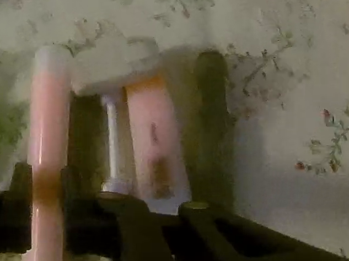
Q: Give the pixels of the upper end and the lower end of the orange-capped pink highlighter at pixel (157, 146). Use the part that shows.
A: (146, 77) and (166, 215)
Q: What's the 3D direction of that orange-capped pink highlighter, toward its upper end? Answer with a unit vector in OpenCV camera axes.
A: x=-0.16, y=-0.82, z=0.54
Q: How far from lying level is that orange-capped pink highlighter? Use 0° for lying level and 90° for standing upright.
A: 1°.
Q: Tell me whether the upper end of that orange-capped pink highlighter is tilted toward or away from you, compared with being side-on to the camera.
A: Away from me.
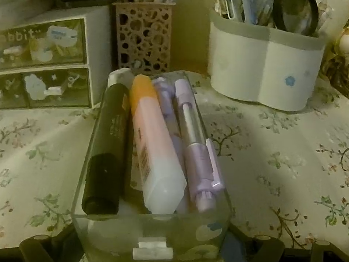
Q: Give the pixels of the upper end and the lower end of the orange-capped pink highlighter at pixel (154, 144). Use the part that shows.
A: (138, 75) and (169, 214)
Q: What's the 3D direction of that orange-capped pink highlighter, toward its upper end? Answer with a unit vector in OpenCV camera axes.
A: x=-0.19, y=-0.59, z=0.78
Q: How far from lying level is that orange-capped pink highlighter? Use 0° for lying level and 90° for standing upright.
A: 3°.
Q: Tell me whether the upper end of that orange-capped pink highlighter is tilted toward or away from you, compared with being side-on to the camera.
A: Away from me.
